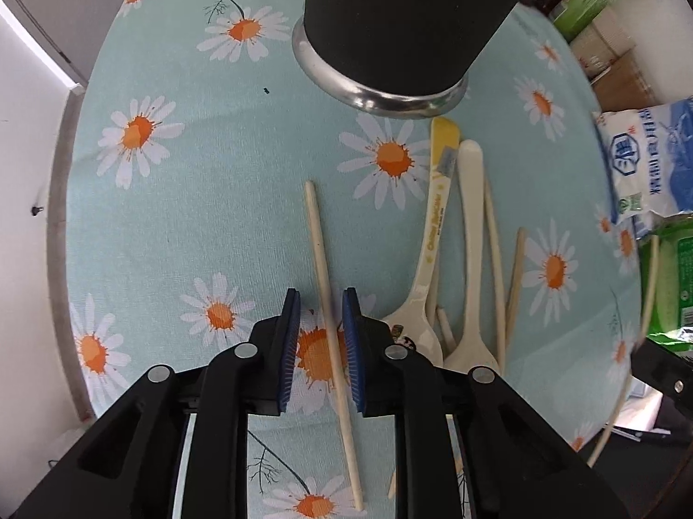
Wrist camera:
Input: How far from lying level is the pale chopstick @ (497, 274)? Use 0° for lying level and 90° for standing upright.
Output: 1°
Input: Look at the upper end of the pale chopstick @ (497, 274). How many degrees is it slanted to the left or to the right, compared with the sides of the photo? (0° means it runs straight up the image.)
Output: To the left by 5°
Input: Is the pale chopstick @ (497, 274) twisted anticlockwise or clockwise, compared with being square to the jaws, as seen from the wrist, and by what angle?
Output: Anticlockwise by 5°
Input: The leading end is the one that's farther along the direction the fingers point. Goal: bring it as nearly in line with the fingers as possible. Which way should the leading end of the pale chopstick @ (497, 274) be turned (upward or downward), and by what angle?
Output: Turn it downward by 64°
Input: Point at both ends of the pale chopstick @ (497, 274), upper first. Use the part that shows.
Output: (482, 175) and (499, 374)
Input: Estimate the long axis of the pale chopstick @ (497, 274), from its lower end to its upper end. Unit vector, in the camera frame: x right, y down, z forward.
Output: x=-0.08, y=-0.99, z=0.07
